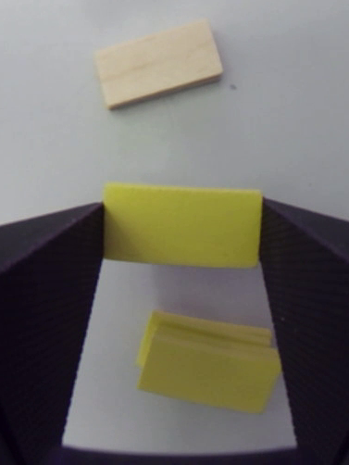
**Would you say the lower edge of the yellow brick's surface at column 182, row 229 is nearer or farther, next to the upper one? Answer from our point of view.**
Farther.

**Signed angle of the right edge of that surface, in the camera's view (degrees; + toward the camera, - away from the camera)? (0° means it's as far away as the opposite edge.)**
3

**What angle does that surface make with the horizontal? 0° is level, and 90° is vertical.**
1 degree.

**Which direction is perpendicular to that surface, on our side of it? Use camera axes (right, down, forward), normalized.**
x=-0.07, y=0.21, z=-0.98

